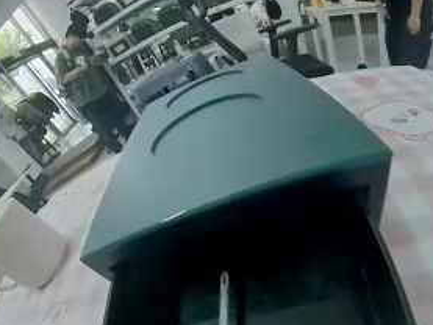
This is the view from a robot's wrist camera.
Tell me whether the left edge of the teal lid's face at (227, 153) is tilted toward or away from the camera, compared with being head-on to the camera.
Away.

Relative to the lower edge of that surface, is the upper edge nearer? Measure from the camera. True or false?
False.

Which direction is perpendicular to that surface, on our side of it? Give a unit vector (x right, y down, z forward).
(-0.39, -0.79, -0.47)

